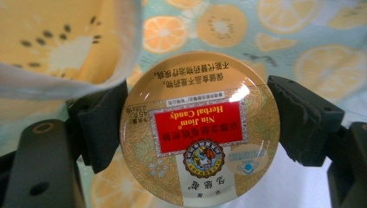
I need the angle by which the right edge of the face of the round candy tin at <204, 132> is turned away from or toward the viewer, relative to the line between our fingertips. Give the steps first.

Normal (right, down, forward): x=0.01, y=0.10, z=-0.99
Line between the fingertips: x=1.00, y=0.00, z=0.00
Result: 0 deg

